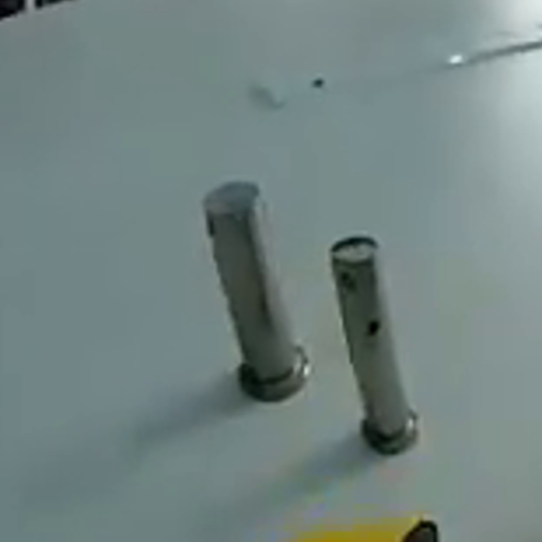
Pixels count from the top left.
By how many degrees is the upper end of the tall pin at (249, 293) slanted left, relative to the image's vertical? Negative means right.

15

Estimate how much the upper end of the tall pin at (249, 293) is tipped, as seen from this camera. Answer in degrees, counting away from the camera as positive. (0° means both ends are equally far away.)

-32

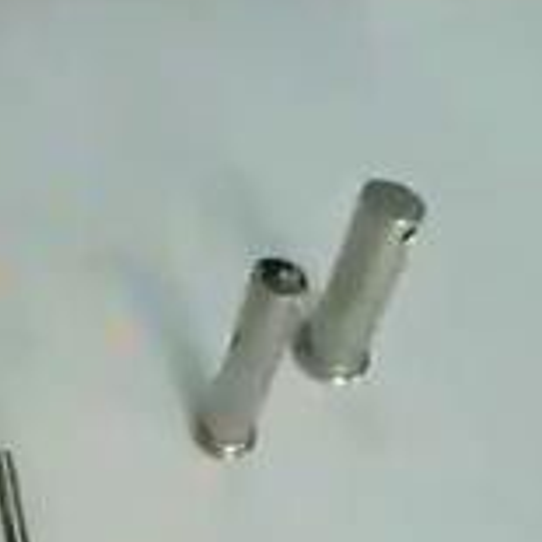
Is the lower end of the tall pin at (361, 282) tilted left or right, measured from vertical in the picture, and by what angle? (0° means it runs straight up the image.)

22 degrees left

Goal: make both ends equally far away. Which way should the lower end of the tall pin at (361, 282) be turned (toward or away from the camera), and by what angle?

turn it 38 degrees toward the camera

